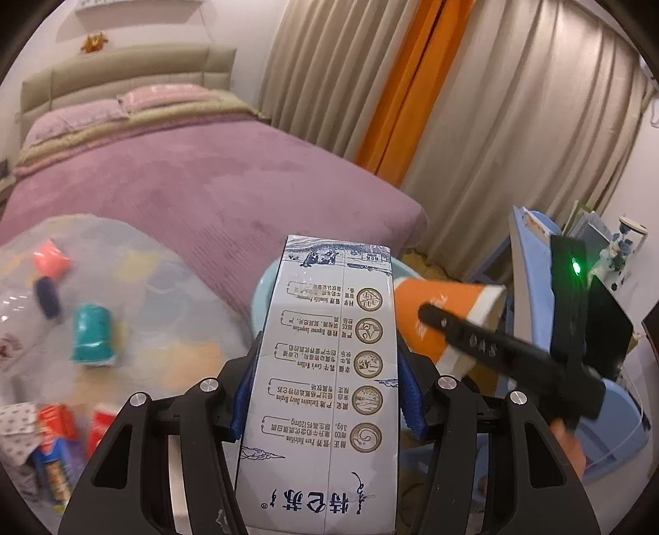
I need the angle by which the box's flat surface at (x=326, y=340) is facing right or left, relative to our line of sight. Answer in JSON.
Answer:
{"direction": "right", "degrees": 6}
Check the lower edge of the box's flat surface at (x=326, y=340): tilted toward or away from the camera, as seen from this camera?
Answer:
Toward
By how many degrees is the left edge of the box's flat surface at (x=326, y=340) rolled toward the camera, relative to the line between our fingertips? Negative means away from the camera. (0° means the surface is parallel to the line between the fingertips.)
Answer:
5
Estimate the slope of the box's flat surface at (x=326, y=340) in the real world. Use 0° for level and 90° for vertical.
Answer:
13 degrees
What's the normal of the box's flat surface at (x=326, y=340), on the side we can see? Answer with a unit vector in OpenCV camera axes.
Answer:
(0.10, -0.66, -0.75)
